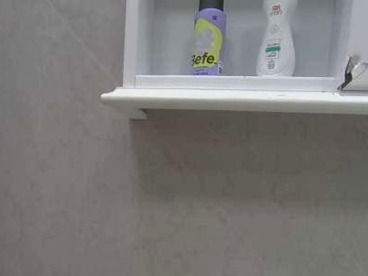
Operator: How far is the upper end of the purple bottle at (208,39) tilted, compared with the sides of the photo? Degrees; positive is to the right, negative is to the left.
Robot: 3
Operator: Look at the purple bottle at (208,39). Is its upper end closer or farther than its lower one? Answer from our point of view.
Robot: farther
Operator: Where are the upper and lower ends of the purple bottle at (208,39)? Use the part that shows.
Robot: (210,0) and (207,75)
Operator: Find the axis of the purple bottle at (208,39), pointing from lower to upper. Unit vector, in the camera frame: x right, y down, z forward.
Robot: [0.04, -0.99, 0.13]
